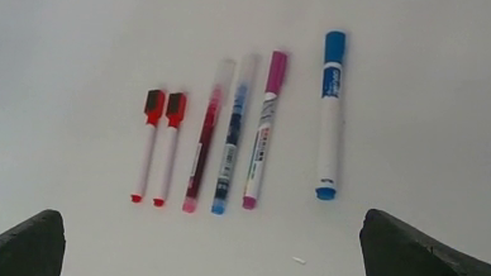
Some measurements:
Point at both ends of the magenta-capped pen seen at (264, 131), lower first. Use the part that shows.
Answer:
(248, 208) and (280, 51)
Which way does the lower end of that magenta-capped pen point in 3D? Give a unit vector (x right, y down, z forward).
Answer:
[-0.20, 0.90, -0.39]
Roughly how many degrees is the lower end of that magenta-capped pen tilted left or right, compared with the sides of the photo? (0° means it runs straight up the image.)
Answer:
Left by 12°
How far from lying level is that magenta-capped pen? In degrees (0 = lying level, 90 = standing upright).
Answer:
1°
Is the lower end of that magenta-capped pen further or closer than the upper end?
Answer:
Closer
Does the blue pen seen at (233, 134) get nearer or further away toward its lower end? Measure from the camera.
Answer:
Nearer
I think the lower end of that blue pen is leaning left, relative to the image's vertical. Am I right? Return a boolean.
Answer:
True
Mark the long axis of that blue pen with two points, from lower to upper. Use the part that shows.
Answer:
(217, 214) and (250, 53)
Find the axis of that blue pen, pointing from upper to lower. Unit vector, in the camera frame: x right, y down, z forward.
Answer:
[-0.17, 0.89, -0.43]
